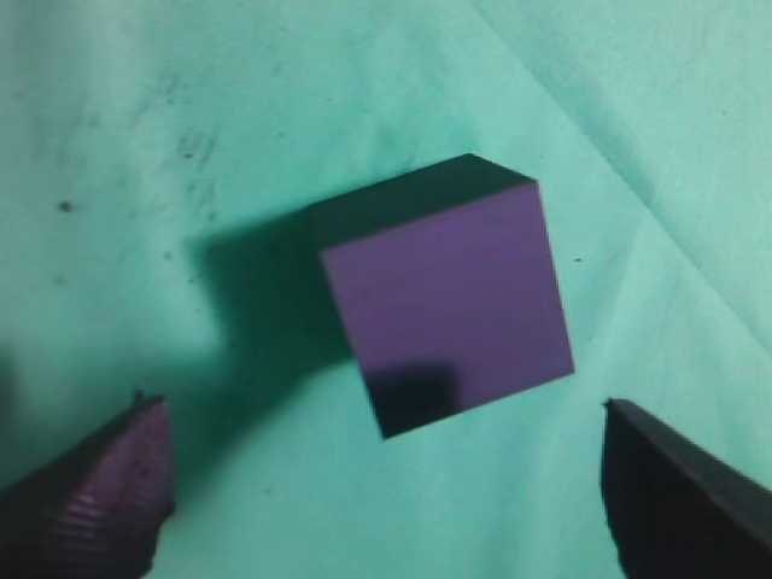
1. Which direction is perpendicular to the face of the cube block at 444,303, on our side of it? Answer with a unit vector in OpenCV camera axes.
x=0.11, y=0.29, z=-0.95
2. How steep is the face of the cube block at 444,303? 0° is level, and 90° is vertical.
4°
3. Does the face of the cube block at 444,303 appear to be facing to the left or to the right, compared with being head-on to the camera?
to the right
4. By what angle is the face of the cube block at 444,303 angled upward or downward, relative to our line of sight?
19° downward
